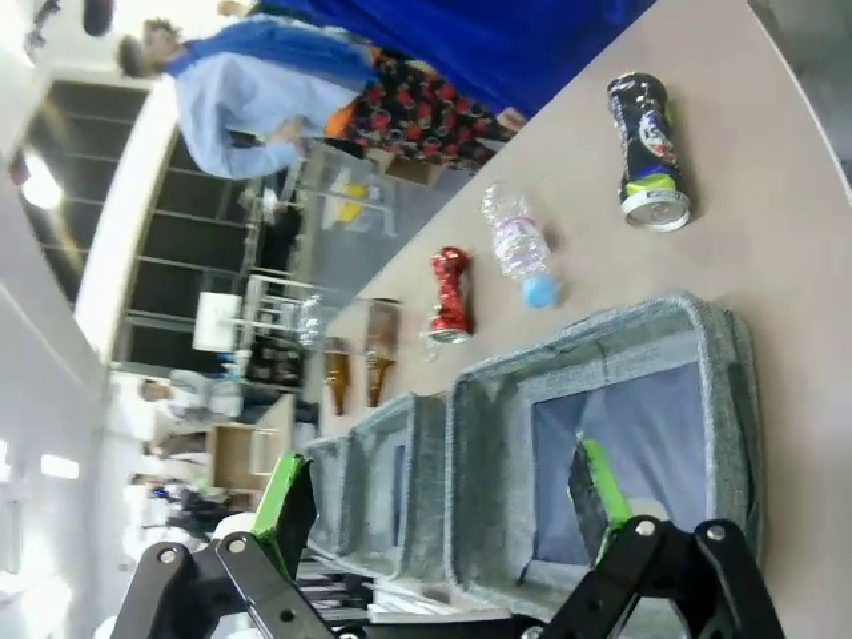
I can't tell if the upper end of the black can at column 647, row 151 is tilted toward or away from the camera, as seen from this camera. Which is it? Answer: Away.
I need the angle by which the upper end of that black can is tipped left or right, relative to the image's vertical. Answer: Left by 8°.
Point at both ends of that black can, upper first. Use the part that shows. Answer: column 634, row 72 and column 655, row 231
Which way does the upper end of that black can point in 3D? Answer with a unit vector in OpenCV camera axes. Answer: [0.07, -0.98, 0.20]
